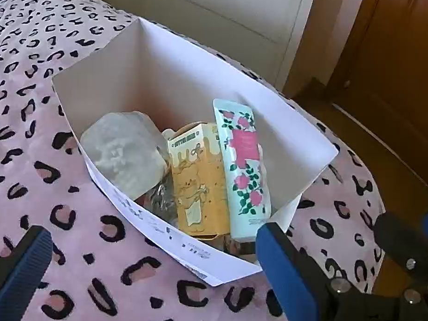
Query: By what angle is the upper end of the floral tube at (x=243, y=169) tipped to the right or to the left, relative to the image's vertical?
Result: To the left by 9°
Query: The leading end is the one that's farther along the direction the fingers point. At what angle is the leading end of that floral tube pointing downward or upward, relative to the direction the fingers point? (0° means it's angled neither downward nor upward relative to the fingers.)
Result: Upward by 49°
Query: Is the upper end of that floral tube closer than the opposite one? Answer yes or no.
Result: No
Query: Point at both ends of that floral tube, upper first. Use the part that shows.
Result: (x=230, y=97) and (x=253, y=241)
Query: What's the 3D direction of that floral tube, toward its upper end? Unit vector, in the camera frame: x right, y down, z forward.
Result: (-0.12, -0.92, 0.37)
